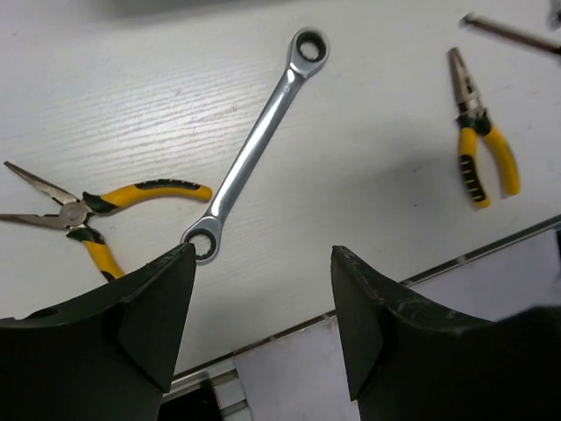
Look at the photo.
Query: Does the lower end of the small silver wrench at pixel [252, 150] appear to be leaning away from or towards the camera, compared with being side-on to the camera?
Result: towards
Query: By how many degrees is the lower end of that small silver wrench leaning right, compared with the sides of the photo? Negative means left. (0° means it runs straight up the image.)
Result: -30
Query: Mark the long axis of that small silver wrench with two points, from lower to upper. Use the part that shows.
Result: [189, 258] and [320, 32]
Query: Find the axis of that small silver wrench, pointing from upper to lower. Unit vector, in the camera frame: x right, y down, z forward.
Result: (-0.48, 0.87, -0.15)
